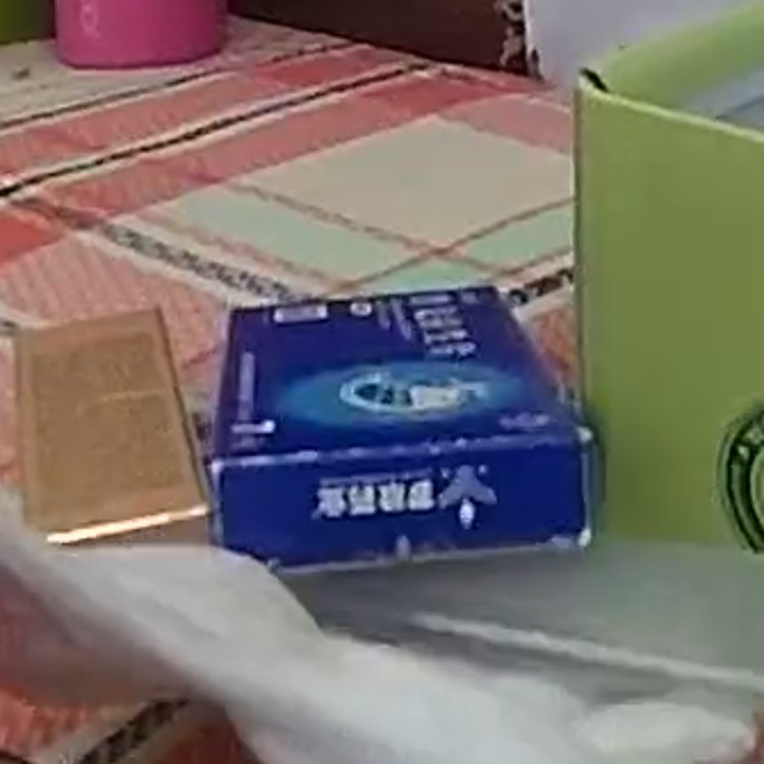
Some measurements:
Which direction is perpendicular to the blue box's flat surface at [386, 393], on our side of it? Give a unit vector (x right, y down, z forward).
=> x=-0.10, y=-0.93, z=-0.35
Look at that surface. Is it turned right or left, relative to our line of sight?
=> left
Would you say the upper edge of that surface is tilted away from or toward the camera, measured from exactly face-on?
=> away
